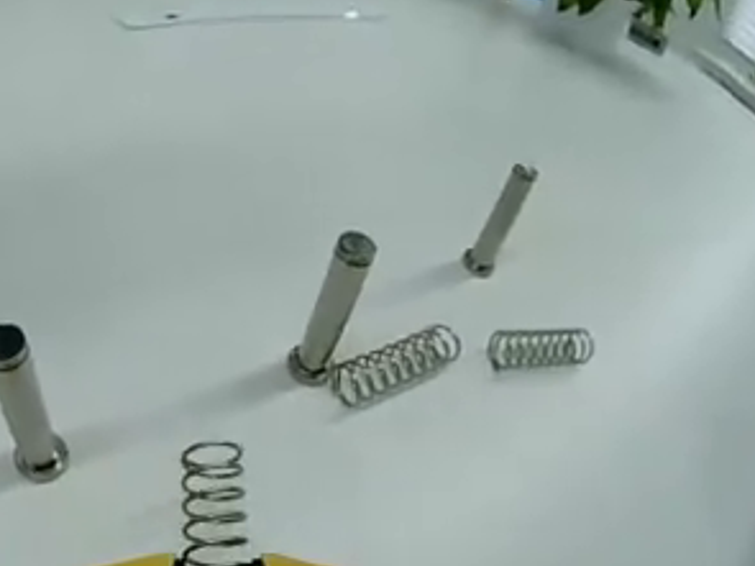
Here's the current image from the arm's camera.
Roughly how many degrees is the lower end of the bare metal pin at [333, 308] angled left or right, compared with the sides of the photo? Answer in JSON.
{"direction": "left", "degrees": 23}

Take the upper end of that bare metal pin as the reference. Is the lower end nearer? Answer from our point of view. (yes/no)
No.

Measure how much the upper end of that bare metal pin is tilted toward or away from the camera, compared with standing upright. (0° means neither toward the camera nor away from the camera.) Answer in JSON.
{"direction": "none", "degrees": 0}

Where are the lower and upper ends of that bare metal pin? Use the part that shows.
[301, 383] and [364, 234]

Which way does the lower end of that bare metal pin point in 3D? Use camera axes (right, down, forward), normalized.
x=-0.33, y=0.69, z=0.64

